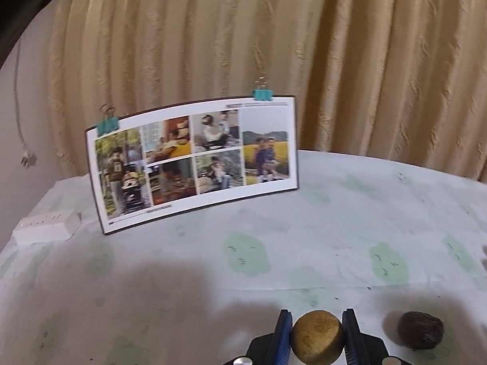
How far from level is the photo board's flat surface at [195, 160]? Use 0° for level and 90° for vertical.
73 deg.
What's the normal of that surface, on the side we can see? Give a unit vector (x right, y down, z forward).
[0.25, 0.13, -0.96]
